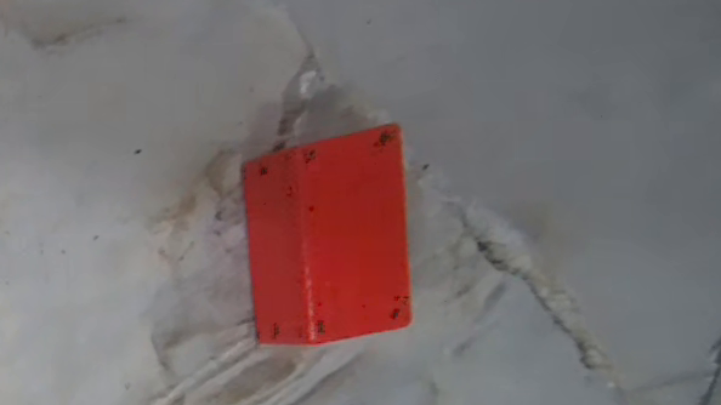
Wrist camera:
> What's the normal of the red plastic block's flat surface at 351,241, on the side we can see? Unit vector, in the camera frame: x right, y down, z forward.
(0.54, -0.08, -0.84)
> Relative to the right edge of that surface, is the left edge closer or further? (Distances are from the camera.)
Closer.
